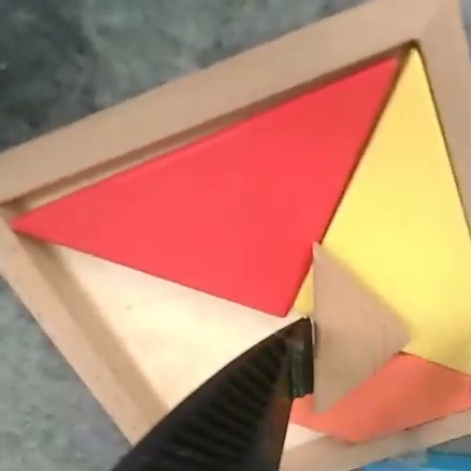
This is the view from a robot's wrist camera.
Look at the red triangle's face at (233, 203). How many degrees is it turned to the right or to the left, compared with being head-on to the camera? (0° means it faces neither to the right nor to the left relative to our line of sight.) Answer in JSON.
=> {"direction": "left", "degrees": 6}
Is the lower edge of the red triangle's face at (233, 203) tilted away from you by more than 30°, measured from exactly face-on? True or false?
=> false
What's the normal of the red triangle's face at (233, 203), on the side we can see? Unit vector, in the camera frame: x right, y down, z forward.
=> (-0.09, 0.32, -0.94)
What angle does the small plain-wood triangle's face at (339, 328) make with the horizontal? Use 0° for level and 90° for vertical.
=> 26°
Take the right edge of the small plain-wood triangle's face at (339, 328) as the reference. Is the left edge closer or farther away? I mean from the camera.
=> farther away
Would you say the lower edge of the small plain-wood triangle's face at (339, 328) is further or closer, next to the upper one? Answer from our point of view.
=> further
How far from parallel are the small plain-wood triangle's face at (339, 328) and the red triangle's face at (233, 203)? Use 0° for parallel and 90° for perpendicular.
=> 23°
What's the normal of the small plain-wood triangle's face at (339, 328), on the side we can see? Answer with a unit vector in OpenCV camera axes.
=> (-0.46, 0.23, -0.86)
